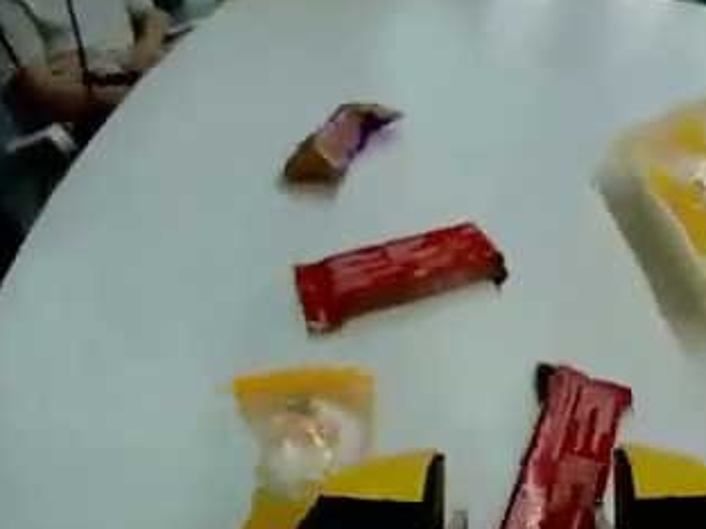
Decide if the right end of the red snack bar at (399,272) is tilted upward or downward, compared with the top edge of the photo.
up

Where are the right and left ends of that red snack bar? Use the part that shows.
(498,245) and (300,299)

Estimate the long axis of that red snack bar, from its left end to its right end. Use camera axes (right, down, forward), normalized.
[0.97, -0.26, 0.02]

